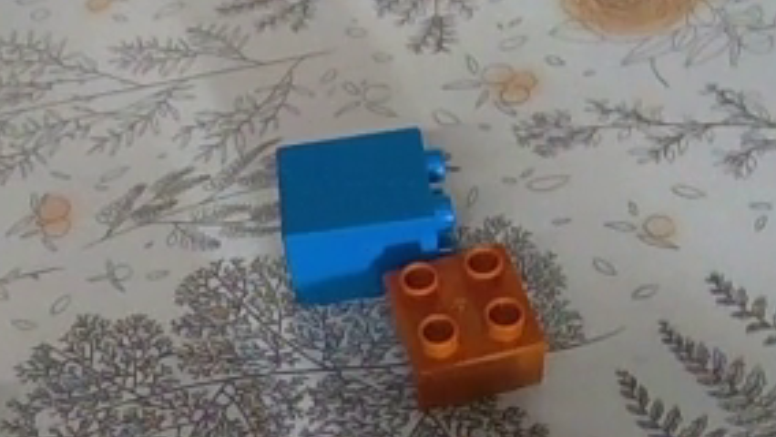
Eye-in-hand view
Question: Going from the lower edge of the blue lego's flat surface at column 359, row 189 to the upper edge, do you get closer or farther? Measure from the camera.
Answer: farther

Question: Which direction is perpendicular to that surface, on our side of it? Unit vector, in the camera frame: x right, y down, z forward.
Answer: x=-0.07, y=-0.61, z=-0.79

